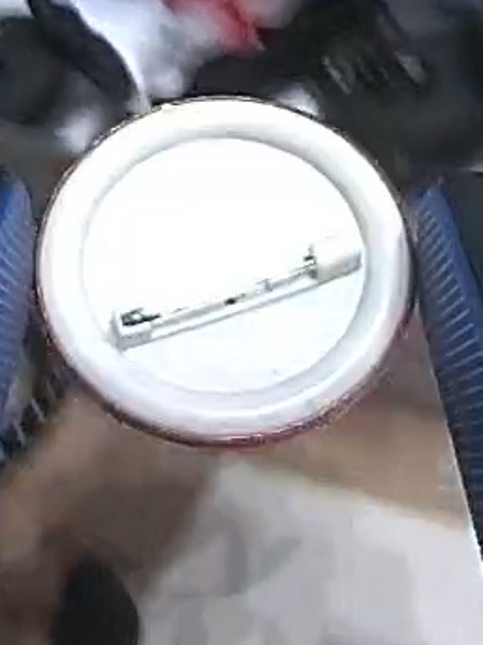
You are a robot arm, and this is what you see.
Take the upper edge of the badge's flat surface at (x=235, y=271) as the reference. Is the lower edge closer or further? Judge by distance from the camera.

closer

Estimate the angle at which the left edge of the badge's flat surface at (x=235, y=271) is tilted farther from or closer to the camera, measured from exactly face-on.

farther from the camera by 3 degrees

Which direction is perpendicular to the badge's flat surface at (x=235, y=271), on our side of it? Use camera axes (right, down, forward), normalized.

[-0.05, -0.26, -0.96]

